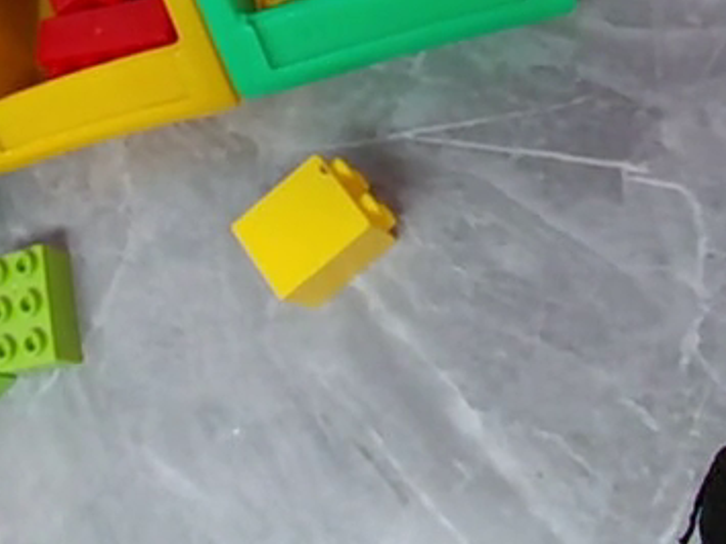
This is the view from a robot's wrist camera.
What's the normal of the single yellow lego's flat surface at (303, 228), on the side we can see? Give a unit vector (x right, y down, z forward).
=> [-0.32, -0.14, -0.94]
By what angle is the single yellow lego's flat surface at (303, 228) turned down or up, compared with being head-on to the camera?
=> 12° up.
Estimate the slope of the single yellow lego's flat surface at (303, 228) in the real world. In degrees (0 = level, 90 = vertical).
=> 1°.
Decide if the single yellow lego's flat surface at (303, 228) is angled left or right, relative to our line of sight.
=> Left.
